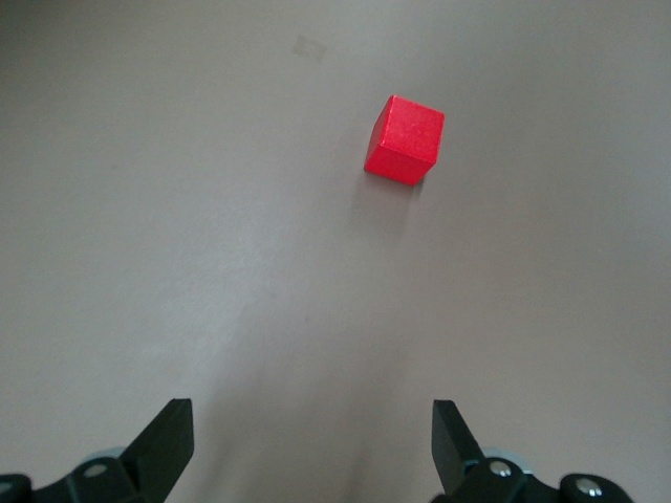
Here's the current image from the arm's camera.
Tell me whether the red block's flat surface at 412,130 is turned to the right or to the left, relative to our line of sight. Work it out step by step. Normal (right, down, forward): x=0.20, y=-0.22, z=-0.96
Result: to the right
